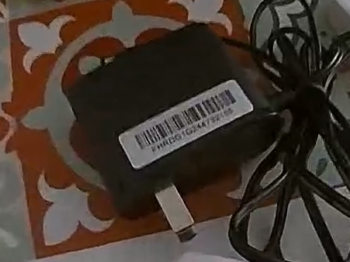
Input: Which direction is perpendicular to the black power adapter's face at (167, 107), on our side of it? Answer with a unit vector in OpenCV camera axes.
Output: [-0.12, -0.46, -0.88]
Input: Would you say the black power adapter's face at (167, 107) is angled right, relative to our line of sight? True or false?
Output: false
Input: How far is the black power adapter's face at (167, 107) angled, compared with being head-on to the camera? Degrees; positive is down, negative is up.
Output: -31
